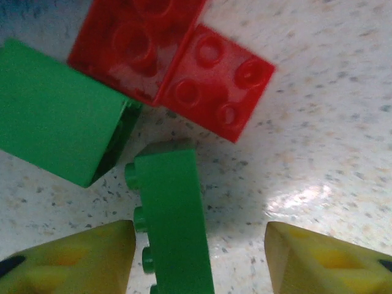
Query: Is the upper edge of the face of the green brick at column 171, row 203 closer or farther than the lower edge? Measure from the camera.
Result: Closer.
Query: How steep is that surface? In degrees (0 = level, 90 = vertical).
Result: 3 deg.
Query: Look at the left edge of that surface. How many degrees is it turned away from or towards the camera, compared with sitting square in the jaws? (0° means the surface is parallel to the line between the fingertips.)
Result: Towards by 4 deg.
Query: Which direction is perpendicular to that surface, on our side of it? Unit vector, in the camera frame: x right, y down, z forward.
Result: x=0.05, y=0.09, z=-0.99
